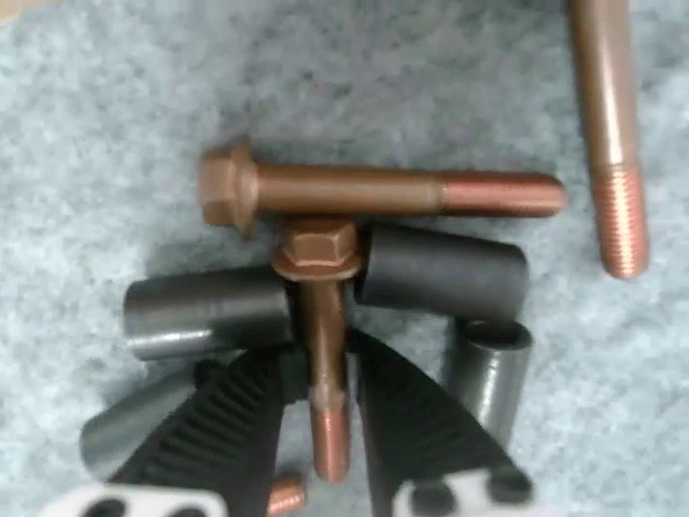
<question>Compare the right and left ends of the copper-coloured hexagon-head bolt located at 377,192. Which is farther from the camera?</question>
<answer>Right</answer>
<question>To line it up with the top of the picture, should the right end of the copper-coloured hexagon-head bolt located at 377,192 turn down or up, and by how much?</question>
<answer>Turn it up by 1°</answer>
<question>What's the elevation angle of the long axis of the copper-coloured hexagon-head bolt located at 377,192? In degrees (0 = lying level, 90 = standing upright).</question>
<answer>5°</answer>
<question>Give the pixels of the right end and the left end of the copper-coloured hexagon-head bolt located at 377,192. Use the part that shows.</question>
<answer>565,195 and 198,188</answer>
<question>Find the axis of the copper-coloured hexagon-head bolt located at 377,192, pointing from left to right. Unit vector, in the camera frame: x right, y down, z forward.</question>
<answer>x=0.99, y=0.00, z=0.14</answer>
